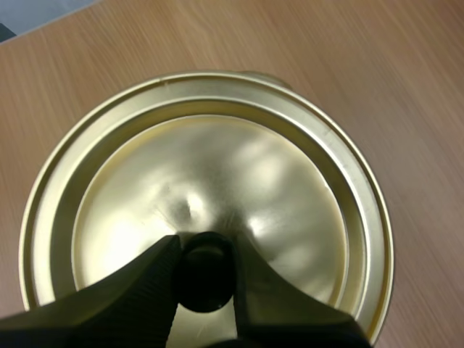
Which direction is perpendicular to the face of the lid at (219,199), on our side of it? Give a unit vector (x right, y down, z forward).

[-0.02, -0.11, -0.99]

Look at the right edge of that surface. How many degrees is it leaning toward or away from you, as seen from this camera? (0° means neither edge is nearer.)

4° toward me

